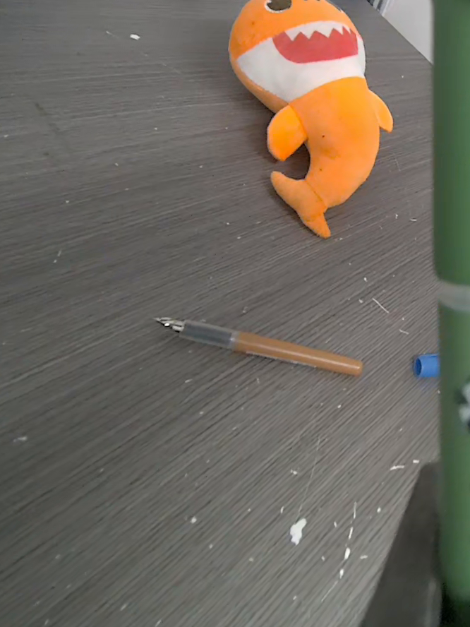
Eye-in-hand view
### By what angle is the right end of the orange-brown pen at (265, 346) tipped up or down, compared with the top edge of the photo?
13° down

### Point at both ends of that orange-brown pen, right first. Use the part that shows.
(362, 369) and (154, 321)

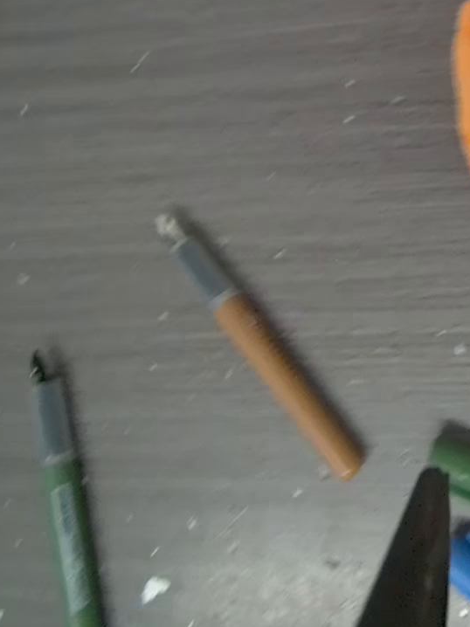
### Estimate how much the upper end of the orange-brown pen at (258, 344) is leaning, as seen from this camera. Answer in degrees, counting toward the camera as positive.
-14

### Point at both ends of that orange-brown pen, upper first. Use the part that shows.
(162, 214) and (354, 475)

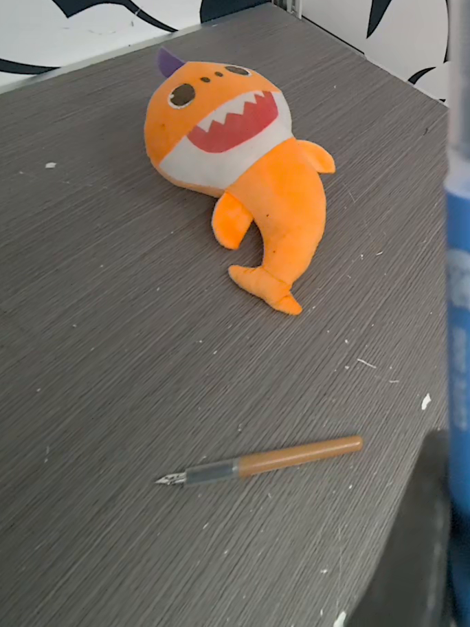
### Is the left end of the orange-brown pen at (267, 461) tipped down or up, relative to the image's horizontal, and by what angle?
11° down

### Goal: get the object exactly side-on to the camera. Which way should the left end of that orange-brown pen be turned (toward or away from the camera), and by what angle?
0°

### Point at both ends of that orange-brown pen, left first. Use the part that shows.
(155, 483) and (362, 442)

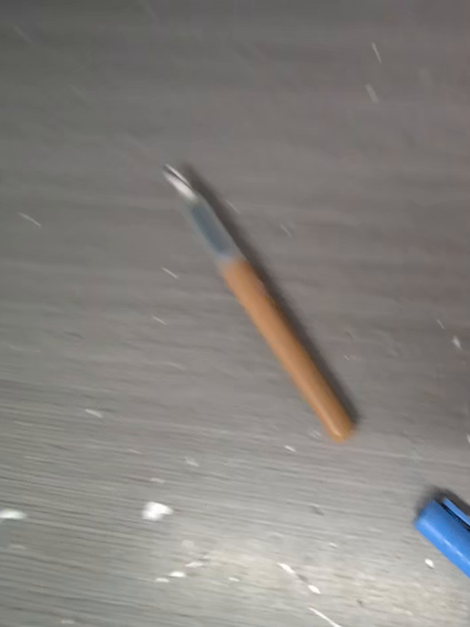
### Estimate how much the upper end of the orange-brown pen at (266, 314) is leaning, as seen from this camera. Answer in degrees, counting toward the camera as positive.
-20

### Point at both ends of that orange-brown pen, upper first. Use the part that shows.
(168, 164) and (346, 438)

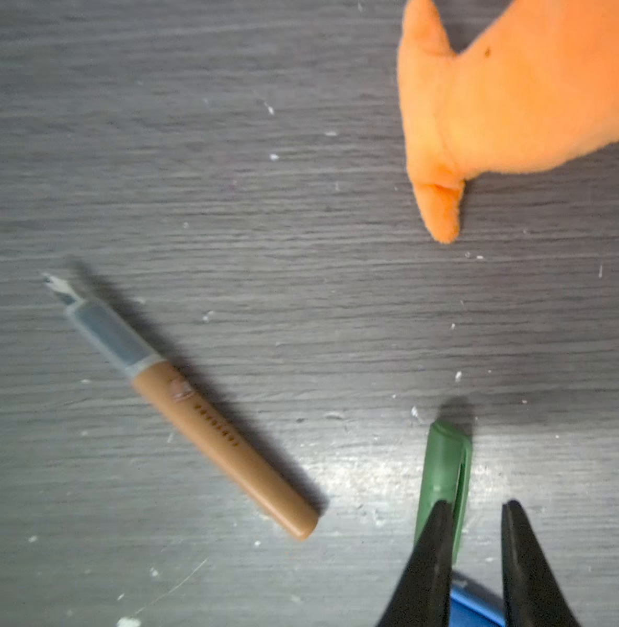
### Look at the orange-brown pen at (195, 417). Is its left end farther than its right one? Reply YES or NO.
YES

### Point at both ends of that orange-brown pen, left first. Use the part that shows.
(48, 273) and (312, 531)

